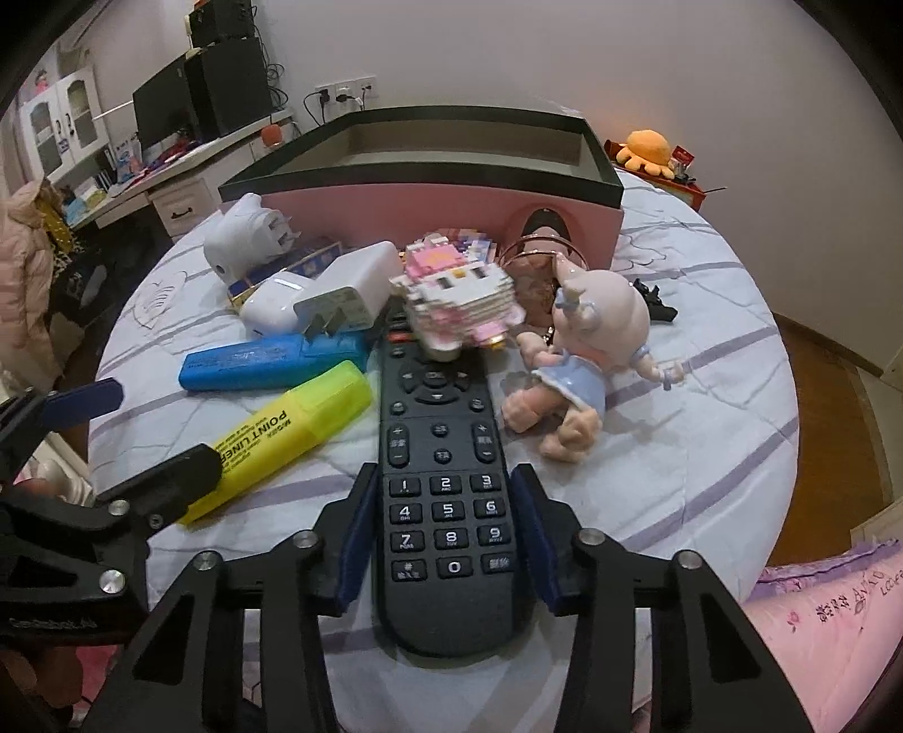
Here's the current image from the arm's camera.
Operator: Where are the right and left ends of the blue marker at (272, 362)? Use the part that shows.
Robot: (368, 348) and (178, 379)
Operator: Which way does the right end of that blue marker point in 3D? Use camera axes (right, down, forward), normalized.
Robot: x=0.99, y=-0.12, z=0.07
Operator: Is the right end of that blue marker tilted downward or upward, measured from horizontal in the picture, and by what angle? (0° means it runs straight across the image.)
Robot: 9° upward.
